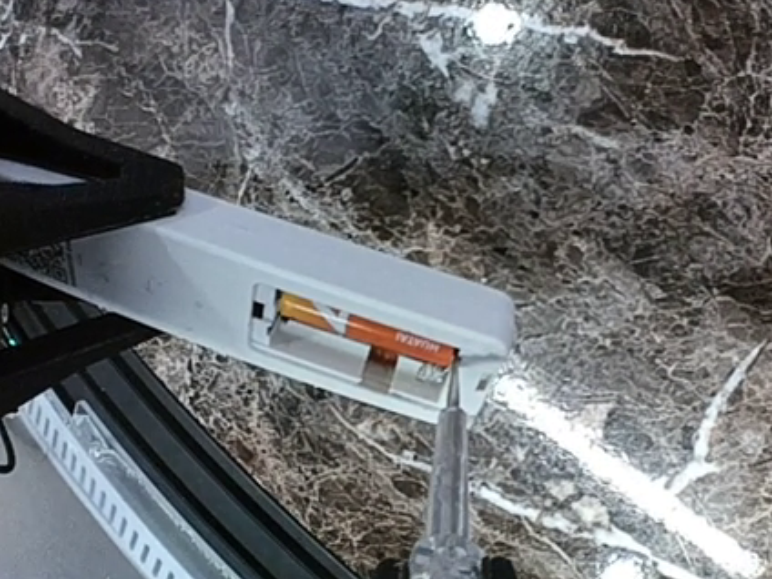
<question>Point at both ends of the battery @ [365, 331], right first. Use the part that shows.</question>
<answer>[455, 359] and [276, 302]</answer>
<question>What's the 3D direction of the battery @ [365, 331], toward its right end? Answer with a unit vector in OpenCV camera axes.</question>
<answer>[0.95, 0.30, -0.05]</answer>
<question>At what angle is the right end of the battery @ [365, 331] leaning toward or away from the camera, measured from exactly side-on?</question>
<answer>3 deg toward</answer>
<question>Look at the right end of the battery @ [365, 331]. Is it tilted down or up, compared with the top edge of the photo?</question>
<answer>Down</answer>
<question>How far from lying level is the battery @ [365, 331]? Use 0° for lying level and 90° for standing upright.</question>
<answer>23 deg</answer>
